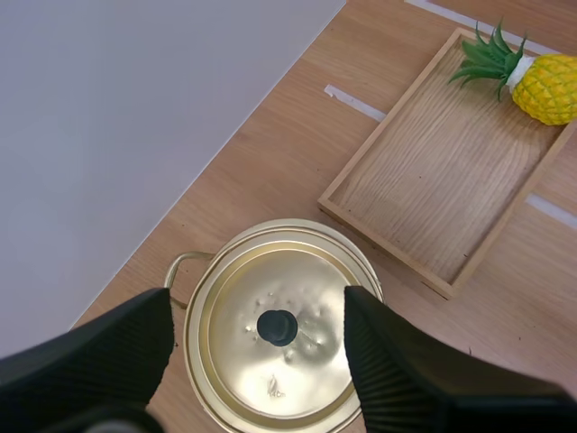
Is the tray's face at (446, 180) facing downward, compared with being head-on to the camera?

no

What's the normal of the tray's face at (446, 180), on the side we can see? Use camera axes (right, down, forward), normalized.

[-0.21, -0.29, -0.94]

